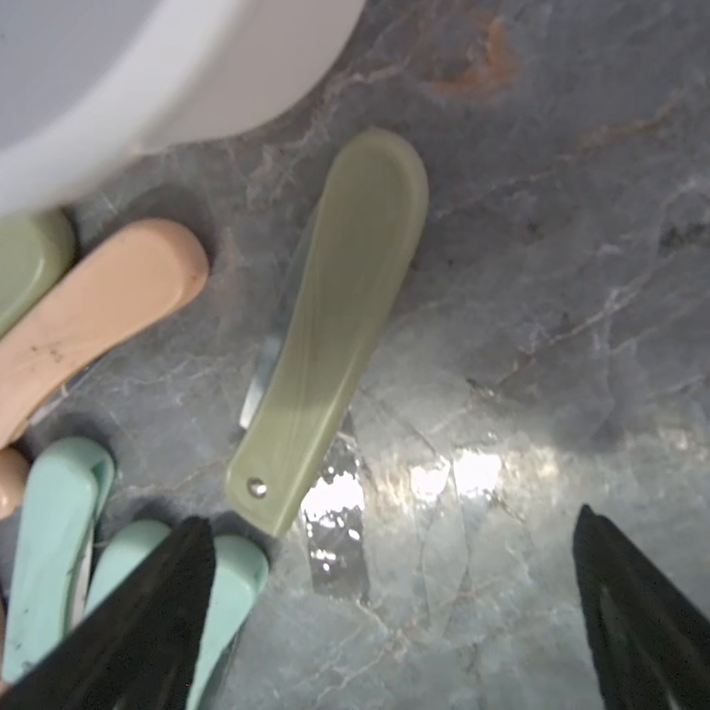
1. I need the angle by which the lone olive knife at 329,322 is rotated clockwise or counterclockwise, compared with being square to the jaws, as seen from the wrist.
CW by 22 degrees.
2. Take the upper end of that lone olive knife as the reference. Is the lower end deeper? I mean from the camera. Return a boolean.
True
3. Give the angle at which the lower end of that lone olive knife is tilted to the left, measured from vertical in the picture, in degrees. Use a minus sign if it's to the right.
20
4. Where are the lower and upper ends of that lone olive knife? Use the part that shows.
254,530 and 396,134
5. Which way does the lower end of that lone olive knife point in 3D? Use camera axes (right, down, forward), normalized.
[-0.35, 0.87, 0.35]
